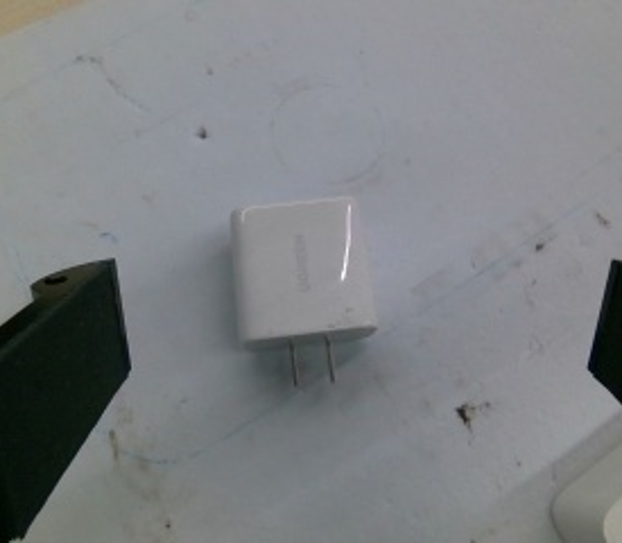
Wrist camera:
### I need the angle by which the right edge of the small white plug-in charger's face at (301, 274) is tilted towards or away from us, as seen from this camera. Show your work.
Normal (right, down, forward): [0.02, -0.30, -0.95]
Result: 0 degrees

